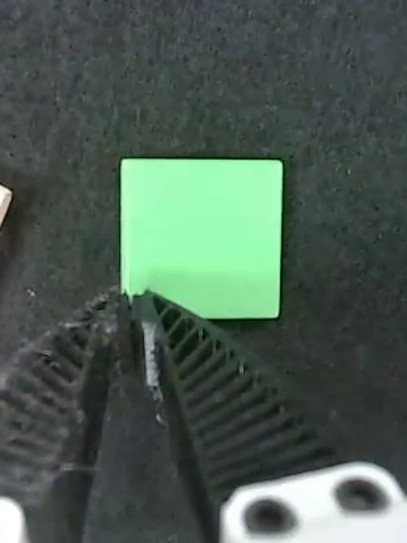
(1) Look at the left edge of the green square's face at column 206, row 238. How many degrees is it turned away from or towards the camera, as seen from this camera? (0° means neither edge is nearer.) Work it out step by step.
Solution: Normal (right, down, forward): [0.10, 0.15, -0.98]
Result: towards the camera by 6 degrees
